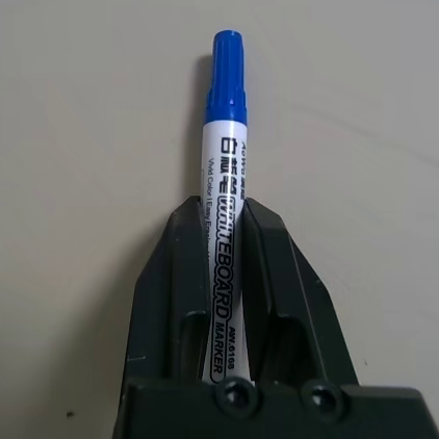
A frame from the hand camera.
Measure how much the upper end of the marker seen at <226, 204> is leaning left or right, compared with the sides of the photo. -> 0°
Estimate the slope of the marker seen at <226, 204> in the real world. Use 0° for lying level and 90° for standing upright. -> 1°
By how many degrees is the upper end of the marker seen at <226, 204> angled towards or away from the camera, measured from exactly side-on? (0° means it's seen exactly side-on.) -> away by 11°
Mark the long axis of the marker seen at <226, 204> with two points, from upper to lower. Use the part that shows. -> <225, 30> and <225, 382>
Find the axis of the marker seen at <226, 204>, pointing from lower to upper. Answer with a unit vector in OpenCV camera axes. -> (0.01, -0.99, 0.13)
